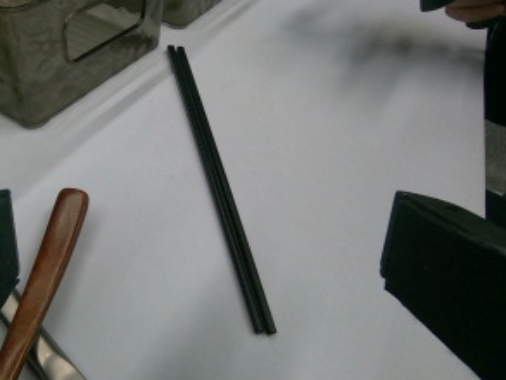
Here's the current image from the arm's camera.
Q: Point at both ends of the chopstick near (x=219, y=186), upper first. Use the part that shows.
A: (x=174, y=44) and (x=266, y=335)
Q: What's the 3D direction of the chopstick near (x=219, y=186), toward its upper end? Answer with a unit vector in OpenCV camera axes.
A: (-0.29, -0.76, 0.58)
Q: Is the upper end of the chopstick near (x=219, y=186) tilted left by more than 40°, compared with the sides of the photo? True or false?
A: false
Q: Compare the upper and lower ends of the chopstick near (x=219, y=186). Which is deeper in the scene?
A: upper
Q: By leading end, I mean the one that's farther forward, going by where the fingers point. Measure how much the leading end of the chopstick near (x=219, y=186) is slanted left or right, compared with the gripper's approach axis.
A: left by 10°
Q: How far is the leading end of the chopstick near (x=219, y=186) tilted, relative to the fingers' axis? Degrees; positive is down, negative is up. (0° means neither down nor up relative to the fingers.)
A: -30
